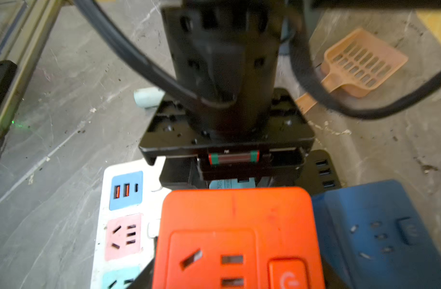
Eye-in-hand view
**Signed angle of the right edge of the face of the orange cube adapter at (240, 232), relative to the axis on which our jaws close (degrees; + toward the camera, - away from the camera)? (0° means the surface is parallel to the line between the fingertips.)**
0

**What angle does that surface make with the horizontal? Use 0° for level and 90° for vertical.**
3 degrees

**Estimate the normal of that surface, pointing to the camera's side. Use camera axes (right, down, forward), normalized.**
(-0.08, -0.37, -0.93)

